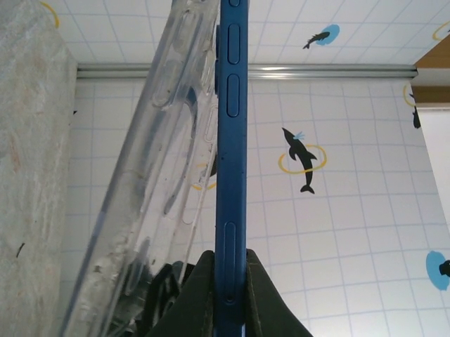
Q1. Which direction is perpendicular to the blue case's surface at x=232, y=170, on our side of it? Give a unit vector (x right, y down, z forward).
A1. (0.13, -0.07, -0.99)

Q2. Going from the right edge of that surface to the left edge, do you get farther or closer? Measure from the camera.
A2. Closer

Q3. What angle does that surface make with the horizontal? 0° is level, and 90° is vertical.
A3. 90°

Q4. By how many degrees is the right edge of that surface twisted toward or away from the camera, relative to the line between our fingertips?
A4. 8° away from the camera

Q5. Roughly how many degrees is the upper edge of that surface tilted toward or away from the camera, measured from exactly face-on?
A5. 4° away from the camera

